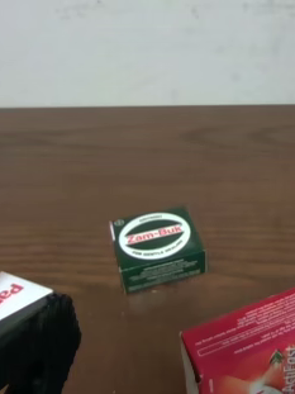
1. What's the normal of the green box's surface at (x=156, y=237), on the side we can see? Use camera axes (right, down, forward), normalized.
x=-0.10, y=-0.78, z=-0.62
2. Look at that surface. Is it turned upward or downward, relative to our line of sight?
Upward.
